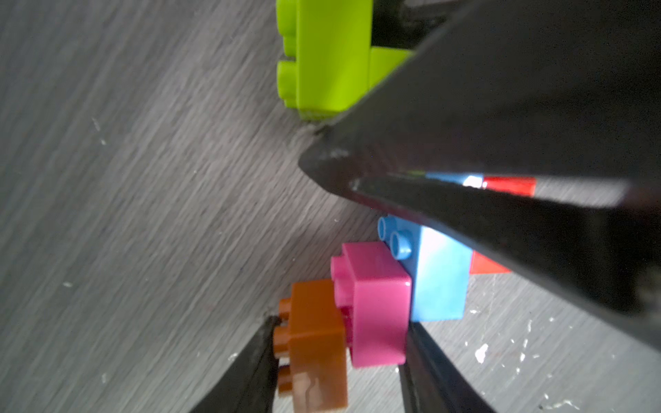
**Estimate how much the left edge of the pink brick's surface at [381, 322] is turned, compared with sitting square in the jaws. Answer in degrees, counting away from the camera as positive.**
-5

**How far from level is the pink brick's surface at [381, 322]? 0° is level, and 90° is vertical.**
7°

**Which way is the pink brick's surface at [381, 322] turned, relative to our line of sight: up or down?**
down

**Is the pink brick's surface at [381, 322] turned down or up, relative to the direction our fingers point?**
up

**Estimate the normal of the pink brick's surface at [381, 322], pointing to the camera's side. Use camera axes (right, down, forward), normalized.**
x=0.06, y=0.12, z=-0.99

